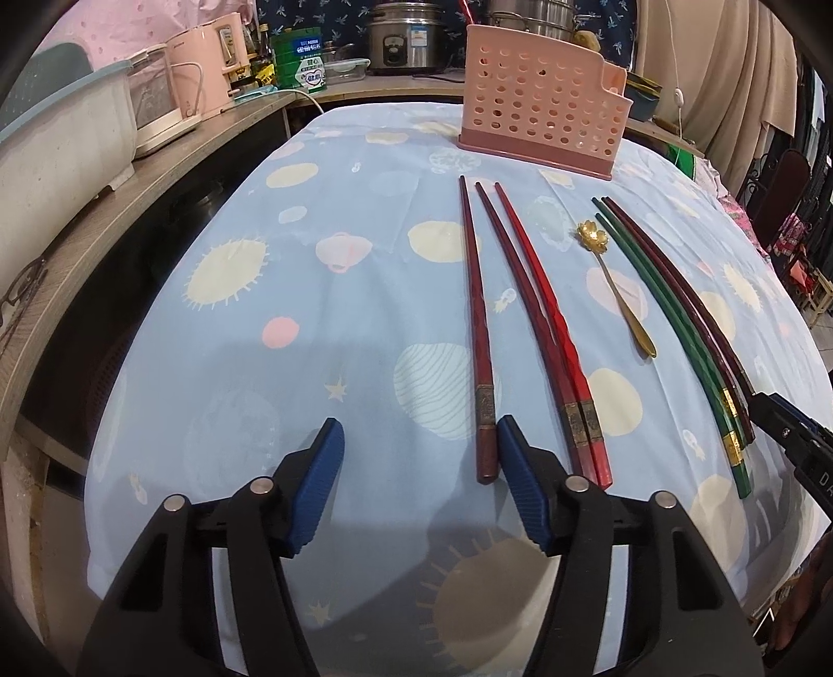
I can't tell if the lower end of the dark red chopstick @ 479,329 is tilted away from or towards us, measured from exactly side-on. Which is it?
Towards us
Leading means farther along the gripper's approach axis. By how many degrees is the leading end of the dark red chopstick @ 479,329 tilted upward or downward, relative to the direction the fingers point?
Upward by 38 deg
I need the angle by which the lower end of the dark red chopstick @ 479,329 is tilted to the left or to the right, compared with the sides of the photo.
To the right by 5 deg
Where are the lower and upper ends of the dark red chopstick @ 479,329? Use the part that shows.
488,484 and 461,175
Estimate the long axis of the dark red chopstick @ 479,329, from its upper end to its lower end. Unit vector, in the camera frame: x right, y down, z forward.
x=-0.05, y=0.80, z=-0.60
